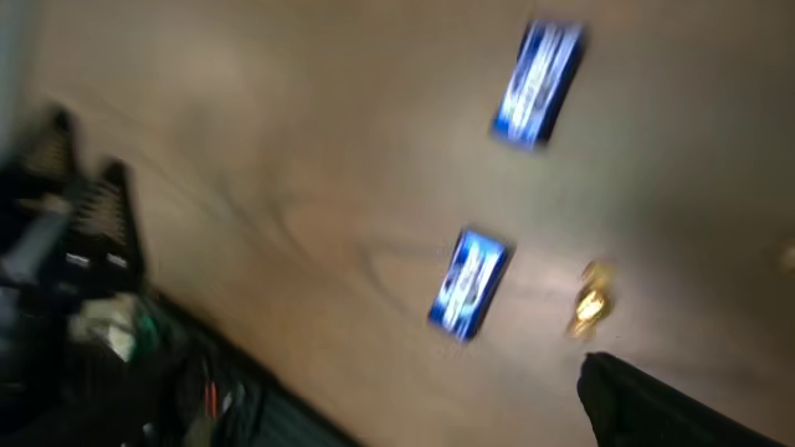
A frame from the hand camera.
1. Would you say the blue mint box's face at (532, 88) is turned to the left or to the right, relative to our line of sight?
Left
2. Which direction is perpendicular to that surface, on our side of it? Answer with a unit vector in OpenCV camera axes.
(-0.43, 0.09, -0.90)
